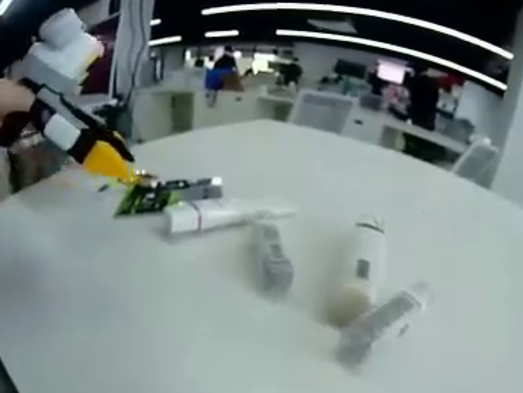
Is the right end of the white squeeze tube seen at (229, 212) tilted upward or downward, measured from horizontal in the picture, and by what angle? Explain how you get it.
Ends: right (294, 207); left (165, 219)
Result: upward by 5 degrees
